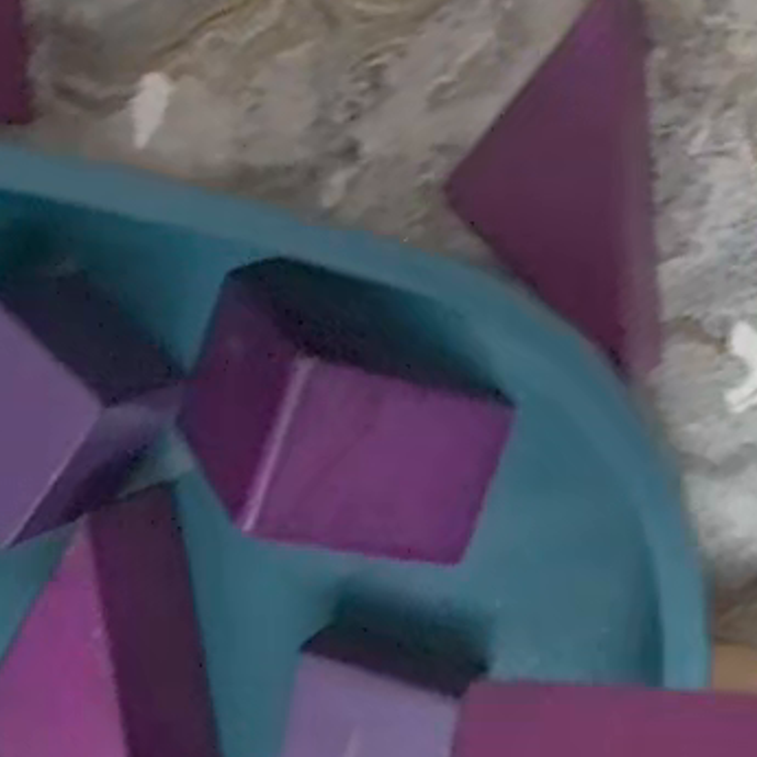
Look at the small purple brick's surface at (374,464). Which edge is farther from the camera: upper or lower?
lower
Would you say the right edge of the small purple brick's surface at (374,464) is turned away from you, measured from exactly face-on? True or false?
true
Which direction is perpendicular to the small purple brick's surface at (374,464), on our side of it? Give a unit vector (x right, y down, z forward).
(0.35, 0.27, -0.90)
